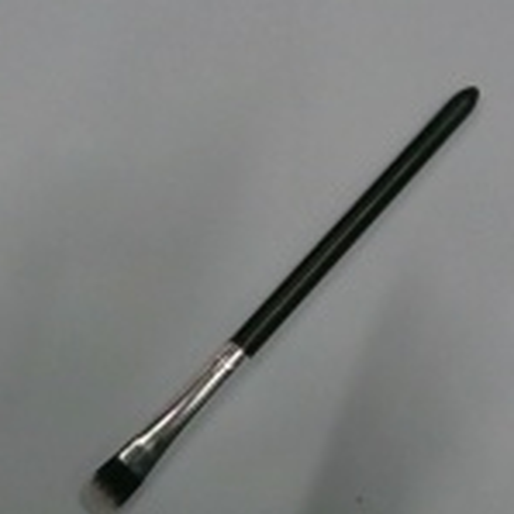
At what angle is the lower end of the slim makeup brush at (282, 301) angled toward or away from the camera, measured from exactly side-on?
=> 12 deg toward
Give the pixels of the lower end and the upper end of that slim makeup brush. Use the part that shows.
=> (89, 510) and (476, 90)
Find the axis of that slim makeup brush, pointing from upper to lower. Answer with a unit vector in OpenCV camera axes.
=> [-0.67, 0.71, -0.21]
